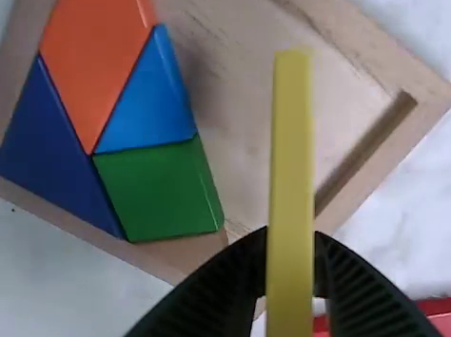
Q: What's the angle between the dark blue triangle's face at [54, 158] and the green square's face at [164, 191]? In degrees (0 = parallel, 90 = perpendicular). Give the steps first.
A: Normal (right, down, forward): (-0.22, 0.43, -0.88)
Other normal: (-0.21, 0.43, -0.88)
Result: 0 degrees
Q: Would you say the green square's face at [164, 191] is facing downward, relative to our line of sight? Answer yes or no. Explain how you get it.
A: Normal (right, down, forward): (-0.21, 0.43, -0.88)
Result: Yes
